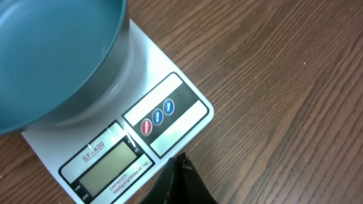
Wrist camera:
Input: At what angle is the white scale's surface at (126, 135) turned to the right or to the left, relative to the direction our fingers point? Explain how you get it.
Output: Normal (right, down, forward): [0.10, -0.15, -0.98]
Fingers: [0.01, -0.44, 0.90]
Result: 7° to the right.
